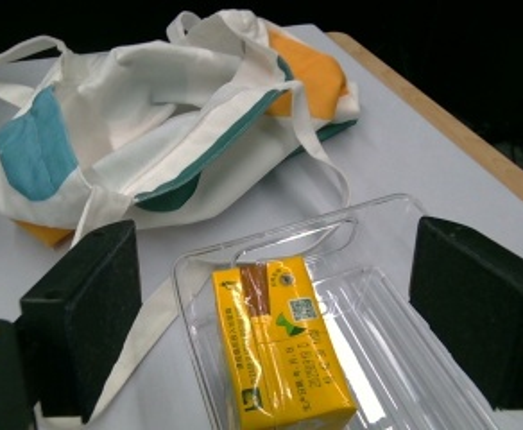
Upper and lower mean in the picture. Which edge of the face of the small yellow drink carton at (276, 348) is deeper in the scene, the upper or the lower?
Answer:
the upper edge
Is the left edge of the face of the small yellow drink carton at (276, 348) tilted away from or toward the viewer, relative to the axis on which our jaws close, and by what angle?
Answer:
1 degree away from the viewer
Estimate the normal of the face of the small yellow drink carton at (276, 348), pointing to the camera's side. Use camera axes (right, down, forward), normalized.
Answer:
[0.02, -0.66, -0.75]
